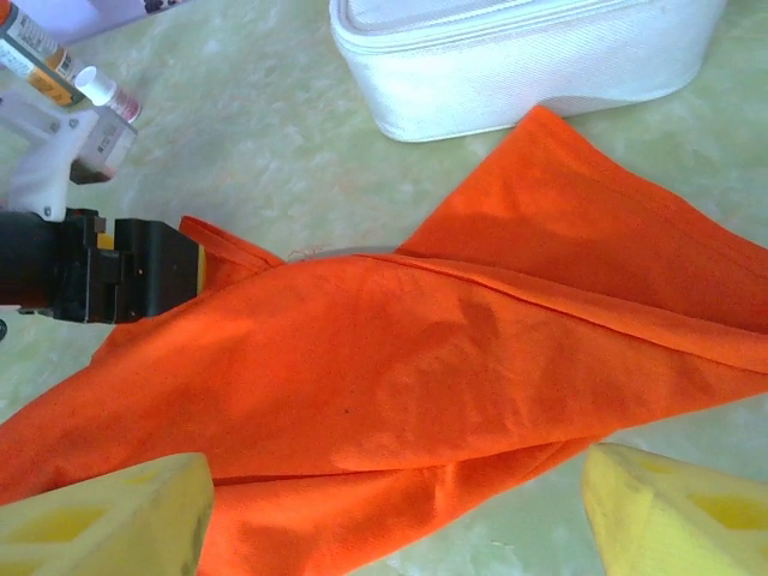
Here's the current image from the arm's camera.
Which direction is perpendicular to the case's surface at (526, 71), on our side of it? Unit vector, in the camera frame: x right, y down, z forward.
[-0.04, 0.93, -0.36]

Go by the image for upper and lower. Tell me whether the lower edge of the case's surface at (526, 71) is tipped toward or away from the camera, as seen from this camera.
away

